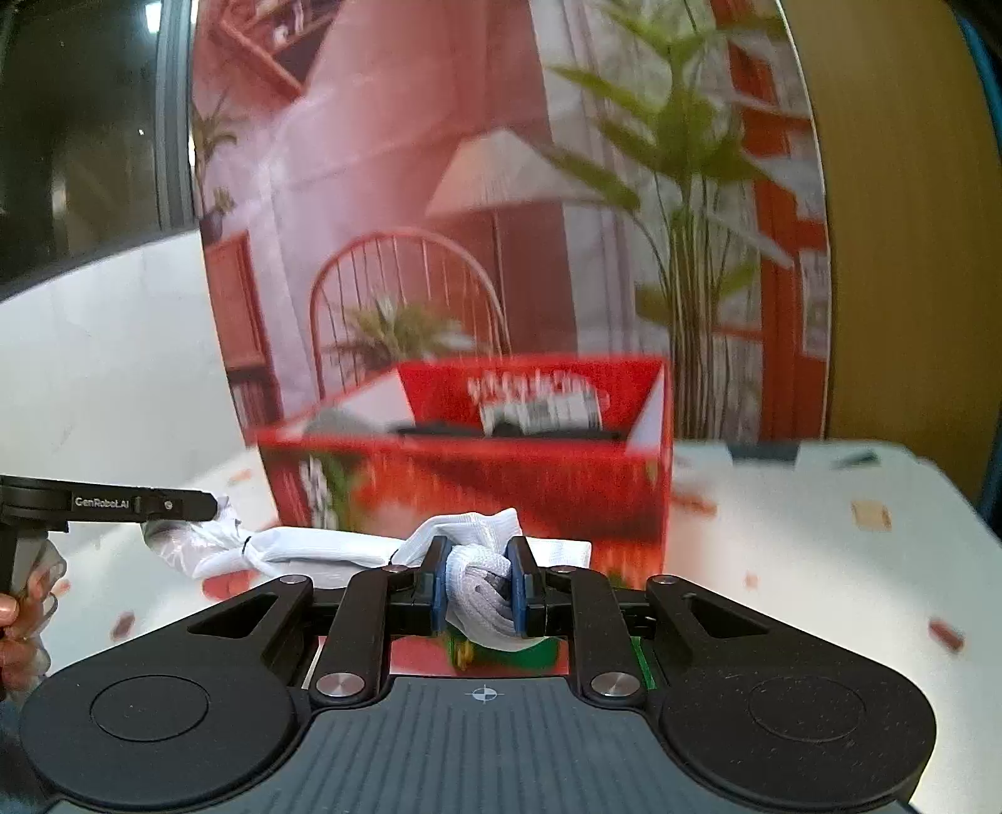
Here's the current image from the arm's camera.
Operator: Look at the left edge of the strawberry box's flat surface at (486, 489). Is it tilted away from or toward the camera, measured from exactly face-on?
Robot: away
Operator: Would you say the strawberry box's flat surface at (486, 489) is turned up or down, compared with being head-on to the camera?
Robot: down
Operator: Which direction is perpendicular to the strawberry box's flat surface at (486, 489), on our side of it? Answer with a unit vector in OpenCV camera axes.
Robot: x=-0.34, y=0.31, z=-0.89
